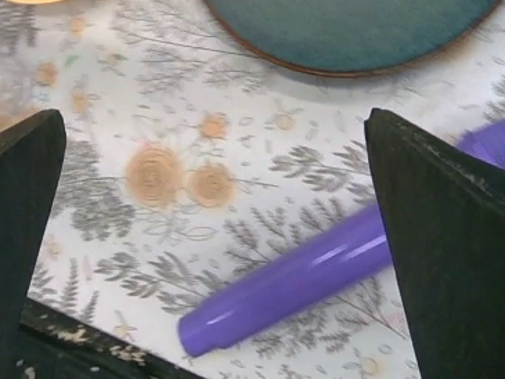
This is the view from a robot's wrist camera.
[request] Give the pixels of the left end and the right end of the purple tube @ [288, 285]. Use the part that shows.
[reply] [181, 342] and [391, 228]
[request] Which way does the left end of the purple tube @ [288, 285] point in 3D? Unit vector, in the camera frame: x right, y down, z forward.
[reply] [-0.82, 0.49, 0.30]
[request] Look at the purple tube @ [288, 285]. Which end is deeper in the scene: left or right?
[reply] left
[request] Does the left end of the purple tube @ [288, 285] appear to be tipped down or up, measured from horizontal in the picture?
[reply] down
